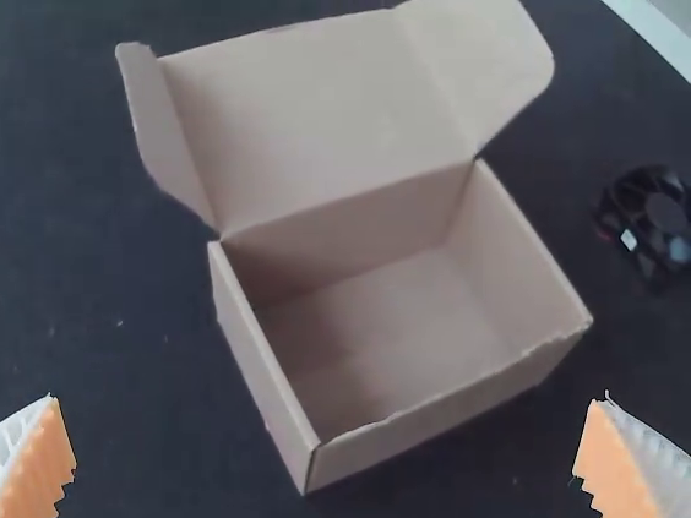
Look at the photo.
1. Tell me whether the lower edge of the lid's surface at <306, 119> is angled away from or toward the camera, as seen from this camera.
Toward
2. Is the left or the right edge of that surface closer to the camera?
Left
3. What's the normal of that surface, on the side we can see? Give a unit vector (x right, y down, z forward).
x=0.27, y=-0.31, z=-0.91
